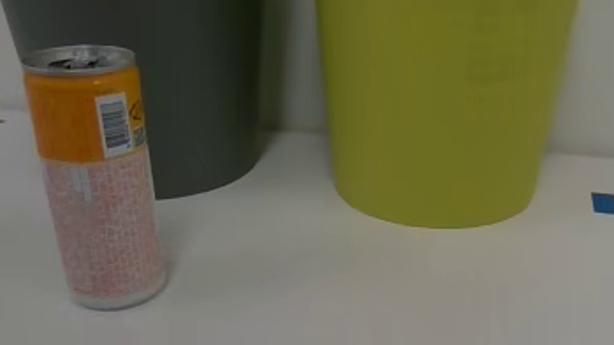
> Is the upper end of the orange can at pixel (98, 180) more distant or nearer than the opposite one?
nearer
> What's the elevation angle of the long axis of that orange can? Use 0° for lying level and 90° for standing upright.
90 degrees
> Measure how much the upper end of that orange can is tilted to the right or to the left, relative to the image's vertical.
10 degrees left
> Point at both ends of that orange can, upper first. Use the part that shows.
(74, 46) and (121, 307)
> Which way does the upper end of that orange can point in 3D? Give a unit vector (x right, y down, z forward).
(-0.02, -0.92, -0.39)
